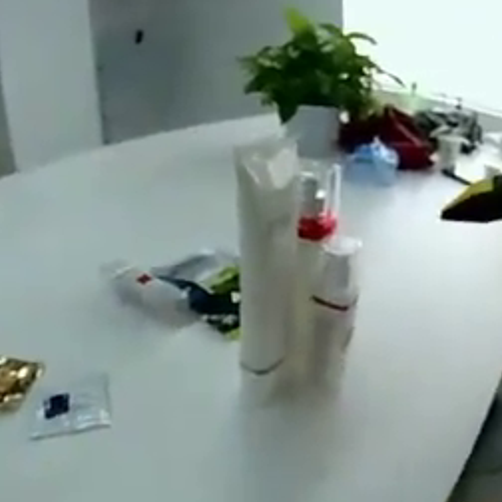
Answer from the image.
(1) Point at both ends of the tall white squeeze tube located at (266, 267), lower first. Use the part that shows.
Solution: (259, 397) and (269, 137)
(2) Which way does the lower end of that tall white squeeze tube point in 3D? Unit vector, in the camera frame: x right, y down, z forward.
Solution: (-0.02, 0.91, 0.41)
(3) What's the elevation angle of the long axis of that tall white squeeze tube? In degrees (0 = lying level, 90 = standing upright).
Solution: 88 degrees.
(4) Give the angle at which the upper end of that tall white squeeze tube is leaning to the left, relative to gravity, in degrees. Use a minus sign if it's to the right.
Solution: 0
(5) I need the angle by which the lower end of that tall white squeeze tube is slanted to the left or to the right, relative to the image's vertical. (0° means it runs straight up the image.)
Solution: 2 degrees left.
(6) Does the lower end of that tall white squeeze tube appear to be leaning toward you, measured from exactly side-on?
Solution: No.
